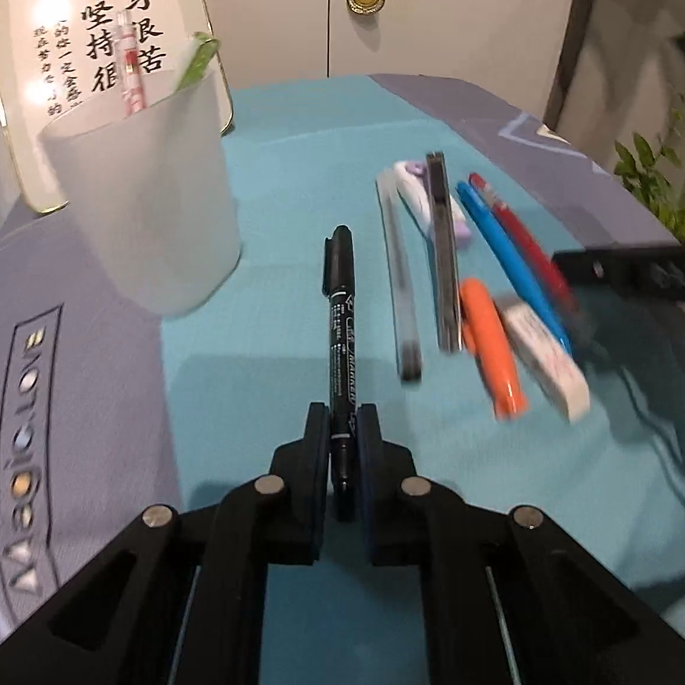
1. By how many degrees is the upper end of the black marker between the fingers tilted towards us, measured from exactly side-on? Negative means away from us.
-36
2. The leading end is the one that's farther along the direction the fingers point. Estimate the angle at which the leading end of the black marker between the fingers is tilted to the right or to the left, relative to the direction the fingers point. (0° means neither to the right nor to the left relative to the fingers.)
To the left by 1 degree.
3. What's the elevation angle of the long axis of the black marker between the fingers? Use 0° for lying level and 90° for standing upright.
1 degree.
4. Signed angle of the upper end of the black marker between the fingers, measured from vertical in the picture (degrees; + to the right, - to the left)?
0
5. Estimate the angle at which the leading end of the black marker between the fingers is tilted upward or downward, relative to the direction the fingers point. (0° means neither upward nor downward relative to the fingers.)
Upward by 37 degrees.
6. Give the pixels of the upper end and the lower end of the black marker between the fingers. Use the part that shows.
(340, 225) and (343, 521)
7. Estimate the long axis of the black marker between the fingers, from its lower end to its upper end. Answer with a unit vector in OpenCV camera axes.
[-0.01, -0.82, 0.57]
